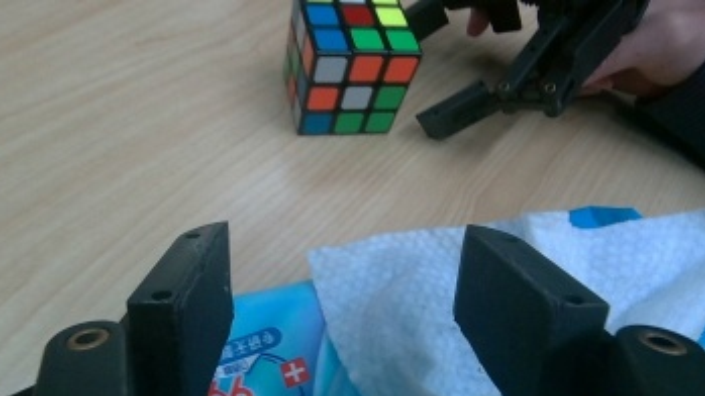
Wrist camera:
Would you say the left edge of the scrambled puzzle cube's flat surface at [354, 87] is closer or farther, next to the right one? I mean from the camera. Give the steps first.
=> Normal (right, down, forward): [0.22, 0.80, -0.55]
Result: closer
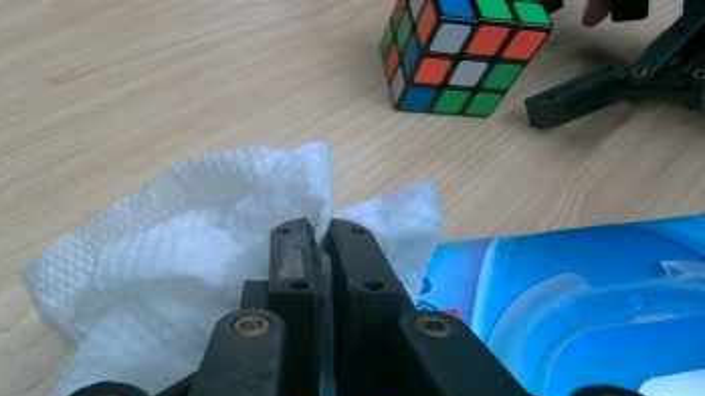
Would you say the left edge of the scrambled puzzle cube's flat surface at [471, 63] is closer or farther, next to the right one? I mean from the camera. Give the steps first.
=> Normal (right, down, forward): [0.11, 0.81, -0.57]
Result: closer
